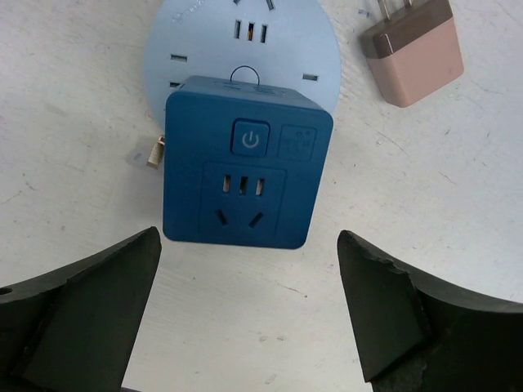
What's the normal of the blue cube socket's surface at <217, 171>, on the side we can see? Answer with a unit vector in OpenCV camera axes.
[0.11, 0.41, -0.91]

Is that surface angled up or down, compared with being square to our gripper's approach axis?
Up

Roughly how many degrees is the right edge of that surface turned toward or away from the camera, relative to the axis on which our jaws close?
Away by 6 deg

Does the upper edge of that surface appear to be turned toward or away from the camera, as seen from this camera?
Toward

